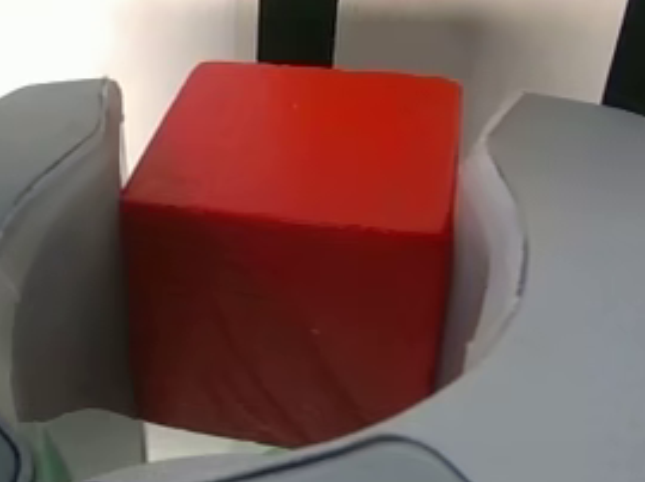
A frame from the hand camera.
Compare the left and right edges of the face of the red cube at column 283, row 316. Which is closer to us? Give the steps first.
Normal (right, down, forward): x=-0.13, y=0.51, z=-0.85
Result: Right.
